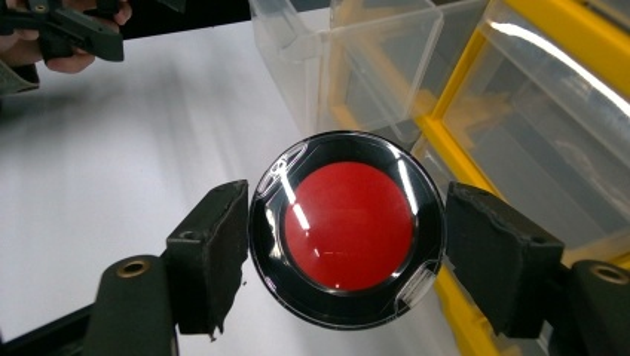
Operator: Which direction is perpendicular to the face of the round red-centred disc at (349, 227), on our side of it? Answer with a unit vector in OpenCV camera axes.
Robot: (0.00, -0.24, -0.97)
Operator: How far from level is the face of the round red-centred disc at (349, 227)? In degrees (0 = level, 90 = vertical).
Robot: 20 degrees.
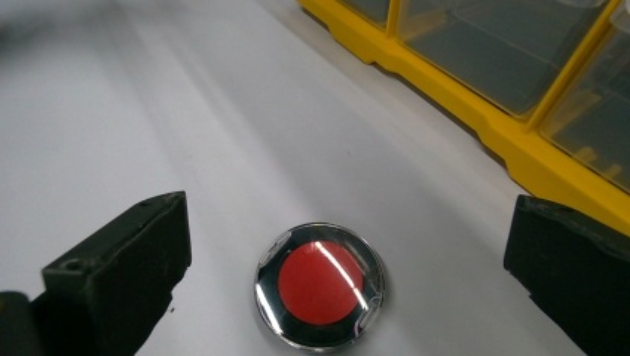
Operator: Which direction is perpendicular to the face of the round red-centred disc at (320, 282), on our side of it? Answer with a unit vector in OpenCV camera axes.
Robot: (-0.05, -0.55, -0.83)
